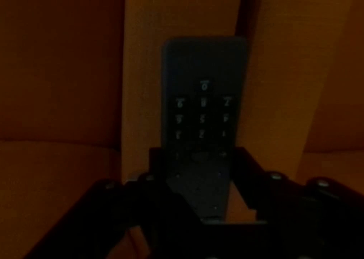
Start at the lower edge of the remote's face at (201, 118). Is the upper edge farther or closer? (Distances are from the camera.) Closer.
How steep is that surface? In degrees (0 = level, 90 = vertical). 4 deg.
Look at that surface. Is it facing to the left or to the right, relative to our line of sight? Right.
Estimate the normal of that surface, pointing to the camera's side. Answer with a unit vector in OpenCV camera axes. (0.16, 0.37, -0.91)
